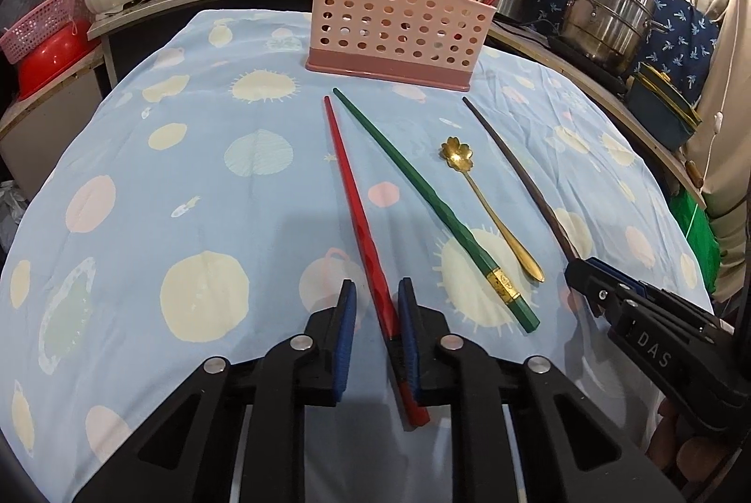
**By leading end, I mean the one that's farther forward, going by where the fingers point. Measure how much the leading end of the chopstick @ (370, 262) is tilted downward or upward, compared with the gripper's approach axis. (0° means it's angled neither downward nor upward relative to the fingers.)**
upward by 36 degrees

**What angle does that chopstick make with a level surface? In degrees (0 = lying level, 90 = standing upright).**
1 degree

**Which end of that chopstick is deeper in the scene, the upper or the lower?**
the upper end

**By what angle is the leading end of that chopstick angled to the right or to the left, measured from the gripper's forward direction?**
to the left by 17 degrees

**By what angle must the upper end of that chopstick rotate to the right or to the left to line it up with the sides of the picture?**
turn it to the right by 15 degrees

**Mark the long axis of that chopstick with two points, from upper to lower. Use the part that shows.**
(327, 95) and (418, 426)

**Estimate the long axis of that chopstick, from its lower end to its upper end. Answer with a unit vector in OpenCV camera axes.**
x=-0.24, y=-0.83, z=0.50

